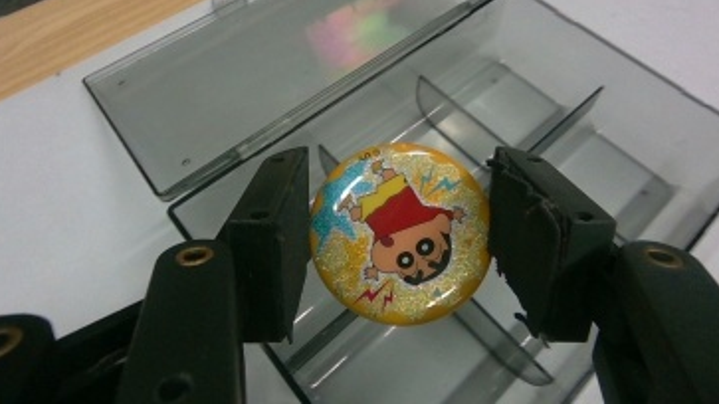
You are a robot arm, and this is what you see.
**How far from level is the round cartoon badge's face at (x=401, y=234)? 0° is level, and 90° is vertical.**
7 deg

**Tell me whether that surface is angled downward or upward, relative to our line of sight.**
up

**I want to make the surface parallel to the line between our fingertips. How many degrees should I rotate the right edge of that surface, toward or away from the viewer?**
turn it 2 deg away from the viewer

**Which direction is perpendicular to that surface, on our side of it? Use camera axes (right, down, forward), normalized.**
x=-0.03, y=-0.33, z=-0.94

